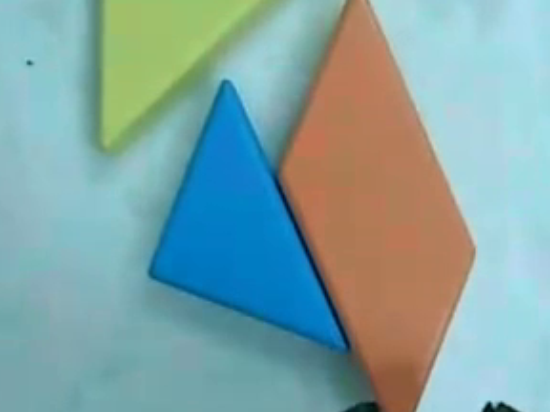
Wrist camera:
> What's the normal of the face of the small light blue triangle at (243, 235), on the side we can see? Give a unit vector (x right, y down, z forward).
[-0.14, -0.10, -0.99]
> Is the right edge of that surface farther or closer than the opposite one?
closer
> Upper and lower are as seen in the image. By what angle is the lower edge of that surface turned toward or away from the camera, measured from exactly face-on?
4° toward the camera
